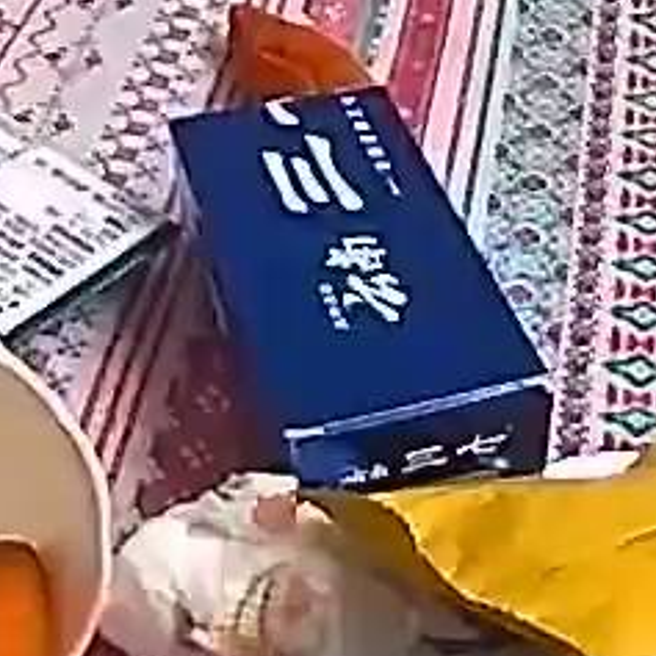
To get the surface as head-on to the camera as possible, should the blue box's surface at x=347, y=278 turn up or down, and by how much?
turn it 47 deg down
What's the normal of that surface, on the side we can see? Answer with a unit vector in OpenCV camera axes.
x=0.03, y=-0.72, z=-0.70
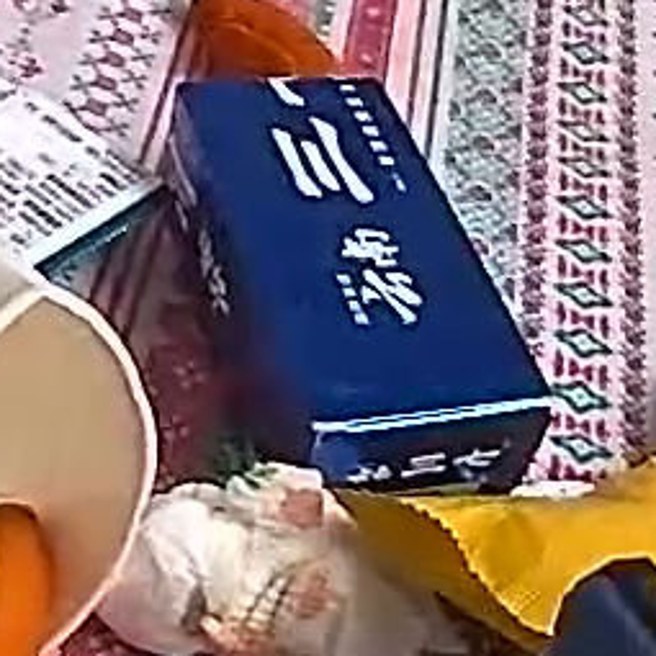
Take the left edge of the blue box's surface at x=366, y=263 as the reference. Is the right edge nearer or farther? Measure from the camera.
farther
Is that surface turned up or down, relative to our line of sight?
up
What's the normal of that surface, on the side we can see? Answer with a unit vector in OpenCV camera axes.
x=0.27, y=-0.67, z=-0.69
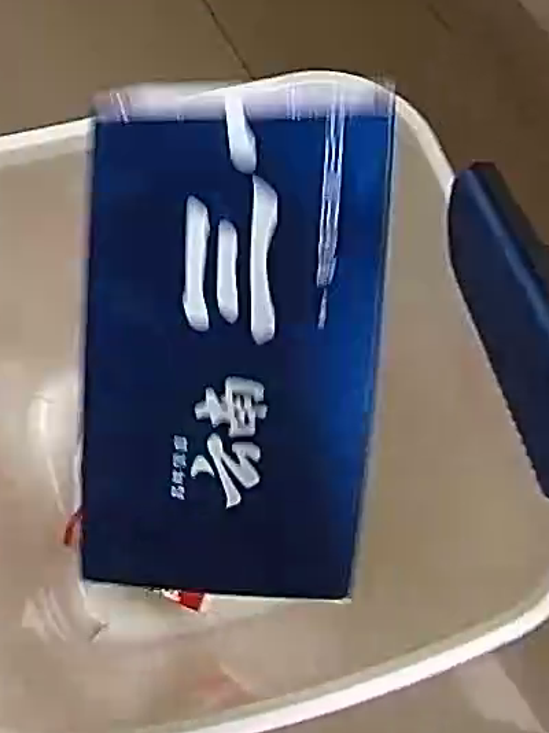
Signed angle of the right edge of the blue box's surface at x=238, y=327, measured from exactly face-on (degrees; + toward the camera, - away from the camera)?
4
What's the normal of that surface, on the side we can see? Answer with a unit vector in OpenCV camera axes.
x=-0.02, y=0.14, z=-0.99
